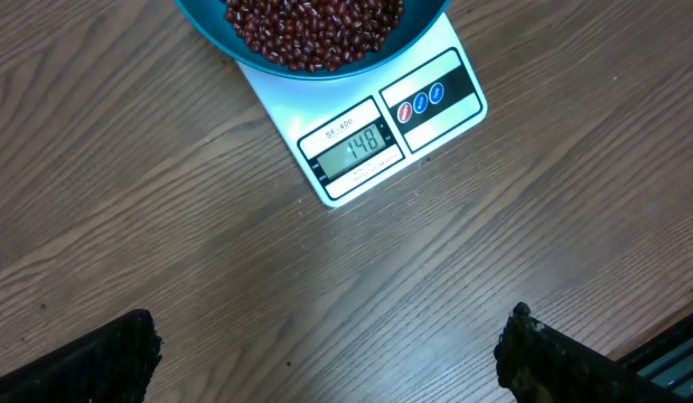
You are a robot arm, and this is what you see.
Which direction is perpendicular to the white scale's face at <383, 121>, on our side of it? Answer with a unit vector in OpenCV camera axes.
(0.15, 0.21, -0.97)
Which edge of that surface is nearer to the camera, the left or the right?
Left.
